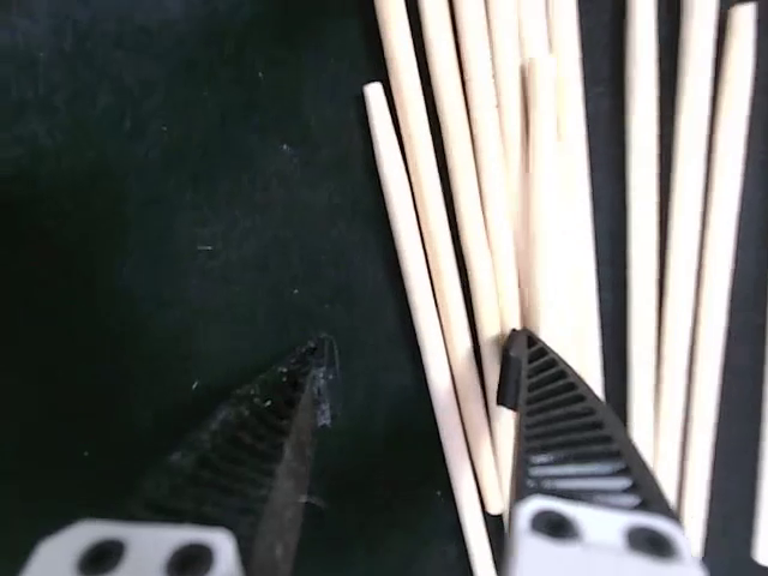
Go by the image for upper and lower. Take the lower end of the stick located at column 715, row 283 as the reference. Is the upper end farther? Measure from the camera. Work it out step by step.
Ends: upper column 739, row 4; lower column 687, row 552
Axis, lower to upper (right, down, forward): [-0.06, -0.96, -0.28]
Result: no
